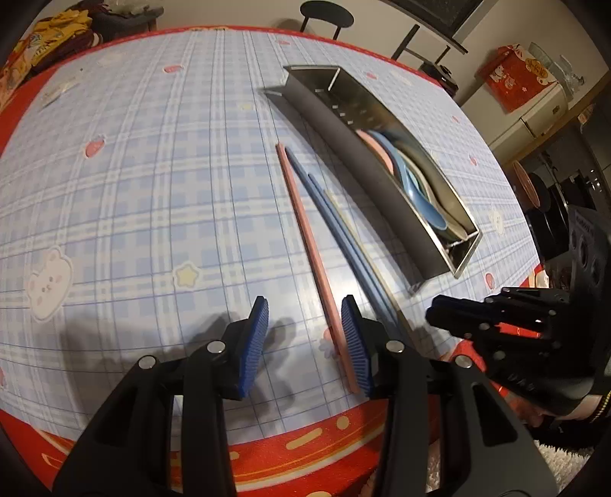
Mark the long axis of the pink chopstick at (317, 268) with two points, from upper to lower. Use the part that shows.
(278, 143) and (355, 392)
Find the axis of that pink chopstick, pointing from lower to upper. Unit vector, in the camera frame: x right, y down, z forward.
x=-0.28, y=-0.93, z=0.24
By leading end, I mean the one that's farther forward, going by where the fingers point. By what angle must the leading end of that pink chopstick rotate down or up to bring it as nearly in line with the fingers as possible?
Turn it 59 degrees down
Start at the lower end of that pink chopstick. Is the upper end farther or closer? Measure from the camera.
Farther
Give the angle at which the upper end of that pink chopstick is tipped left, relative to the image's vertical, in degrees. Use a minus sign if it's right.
17
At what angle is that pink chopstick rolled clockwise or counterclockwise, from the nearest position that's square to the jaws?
19 degrees counterclockwise
